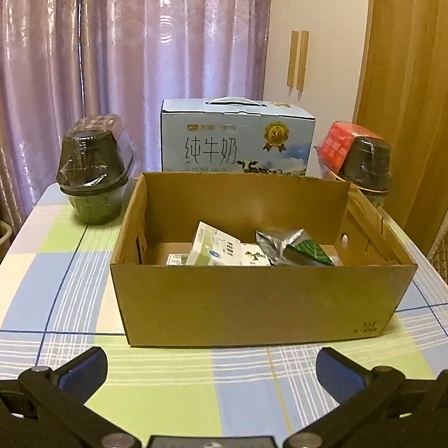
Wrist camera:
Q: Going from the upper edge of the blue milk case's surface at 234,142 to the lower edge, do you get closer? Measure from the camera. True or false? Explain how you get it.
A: Normal (right, down, forward): (0.14, 0.52, -0.84)
Result: false
